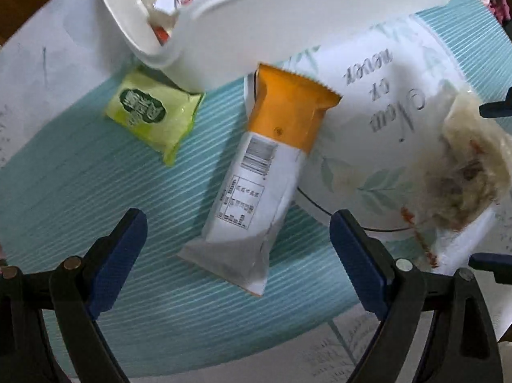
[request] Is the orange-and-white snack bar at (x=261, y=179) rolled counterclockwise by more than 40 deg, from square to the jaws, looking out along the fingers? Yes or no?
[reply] no
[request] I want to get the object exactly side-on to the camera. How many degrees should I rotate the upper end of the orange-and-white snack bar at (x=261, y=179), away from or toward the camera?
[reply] turn it 6 deg toward the camera
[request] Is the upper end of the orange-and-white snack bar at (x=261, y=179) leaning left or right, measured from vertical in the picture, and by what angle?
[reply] 20 deg right
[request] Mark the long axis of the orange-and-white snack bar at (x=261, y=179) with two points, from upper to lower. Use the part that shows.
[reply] (x=296, y=73) and (x=220, y=283)
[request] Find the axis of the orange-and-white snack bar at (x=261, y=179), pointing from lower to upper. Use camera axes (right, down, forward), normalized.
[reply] [0.34, -0.94, 0.03]
